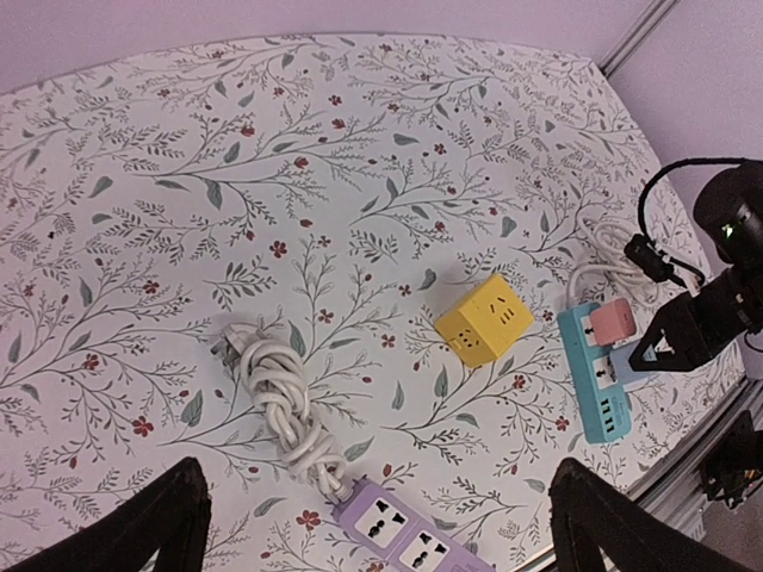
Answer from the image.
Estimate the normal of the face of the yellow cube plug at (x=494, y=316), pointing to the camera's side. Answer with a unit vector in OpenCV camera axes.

(0.24, -0.34, -0.91)

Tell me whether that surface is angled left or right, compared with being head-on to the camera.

Right

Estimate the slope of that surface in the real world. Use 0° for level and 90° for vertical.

1 degree

